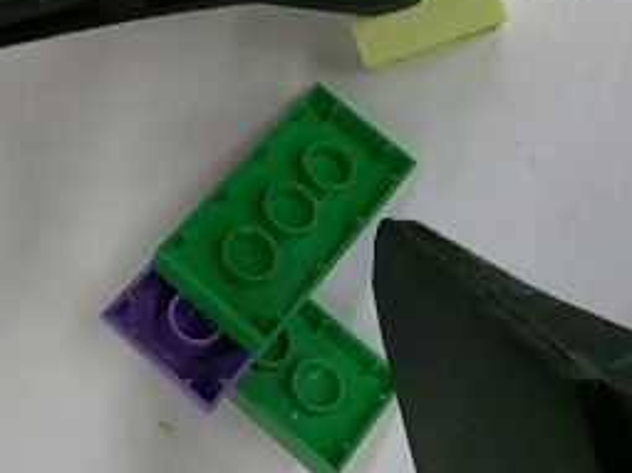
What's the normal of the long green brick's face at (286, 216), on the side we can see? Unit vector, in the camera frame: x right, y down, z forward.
x=0.30, y=-0.41, z=-0.86
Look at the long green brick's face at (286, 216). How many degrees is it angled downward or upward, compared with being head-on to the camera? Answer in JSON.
{"direction": "up", "degrees": 27}
